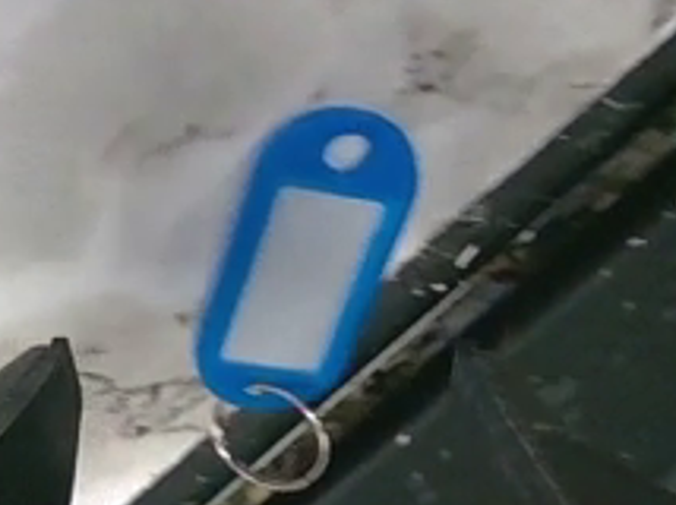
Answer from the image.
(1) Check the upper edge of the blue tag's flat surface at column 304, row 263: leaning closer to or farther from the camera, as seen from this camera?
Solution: Closer
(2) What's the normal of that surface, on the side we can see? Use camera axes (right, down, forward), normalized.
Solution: [0.13, 0.59, -0.80]
